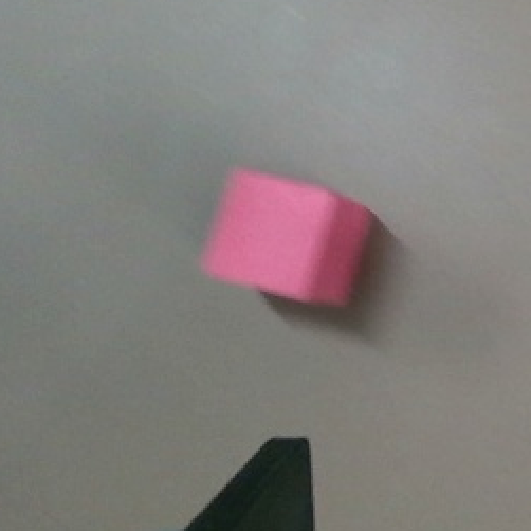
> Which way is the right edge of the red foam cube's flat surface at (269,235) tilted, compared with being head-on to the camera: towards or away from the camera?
Towards
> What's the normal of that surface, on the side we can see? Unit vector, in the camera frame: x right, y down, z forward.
x=-0.46, y=-0.13, z=-0.88
